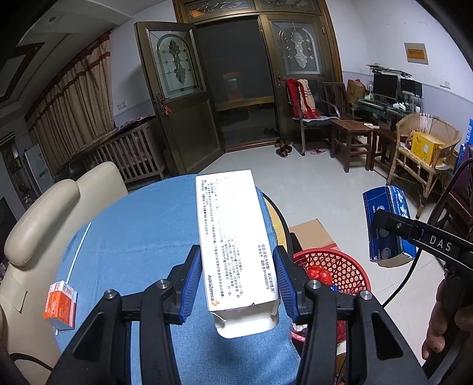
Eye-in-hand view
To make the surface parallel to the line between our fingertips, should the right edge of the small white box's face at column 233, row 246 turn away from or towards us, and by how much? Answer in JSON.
{"turn": "none", "degrees": 0}

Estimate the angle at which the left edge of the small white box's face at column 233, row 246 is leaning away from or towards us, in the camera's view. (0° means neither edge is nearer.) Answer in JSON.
{"direction": "none", "degrees": 0}

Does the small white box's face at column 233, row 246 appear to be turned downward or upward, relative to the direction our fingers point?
up

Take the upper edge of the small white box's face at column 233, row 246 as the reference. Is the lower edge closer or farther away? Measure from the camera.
closer

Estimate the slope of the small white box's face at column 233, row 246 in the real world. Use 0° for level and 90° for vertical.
27 degrees

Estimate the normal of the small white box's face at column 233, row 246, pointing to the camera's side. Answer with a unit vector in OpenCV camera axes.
x=0.02, y=-0.55, z=-0.84

